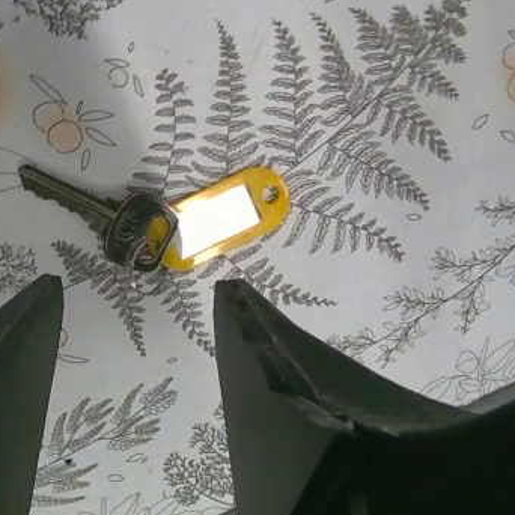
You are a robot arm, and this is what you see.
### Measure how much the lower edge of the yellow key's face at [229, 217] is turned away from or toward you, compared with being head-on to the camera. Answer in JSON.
{"direction": "away", "degrees": 10}

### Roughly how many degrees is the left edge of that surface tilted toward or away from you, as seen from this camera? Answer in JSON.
{"direction": "toward", "degrees": 15}

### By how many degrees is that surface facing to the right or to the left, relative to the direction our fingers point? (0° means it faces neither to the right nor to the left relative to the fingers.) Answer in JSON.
{"direction": "right", "degrees": 9}

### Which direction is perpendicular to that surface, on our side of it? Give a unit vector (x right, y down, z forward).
x=0.30, y=0.23, z=-0.92

